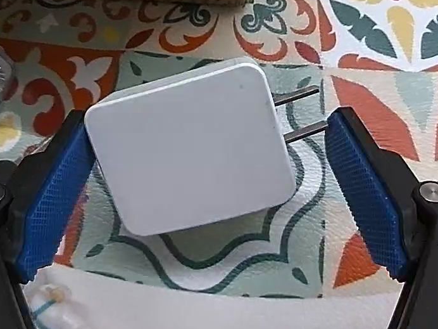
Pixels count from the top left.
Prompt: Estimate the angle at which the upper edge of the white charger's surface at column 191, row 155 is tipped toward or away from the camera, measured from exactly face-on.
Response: toward by 20 degrees

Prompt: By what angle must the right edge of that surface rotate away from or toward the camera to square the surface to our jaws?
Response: turn it away from the camera by 1 degree

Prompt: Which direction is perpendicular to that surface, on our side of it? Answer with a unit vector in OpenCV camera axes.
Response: [0.01, 0.37, -0.93]

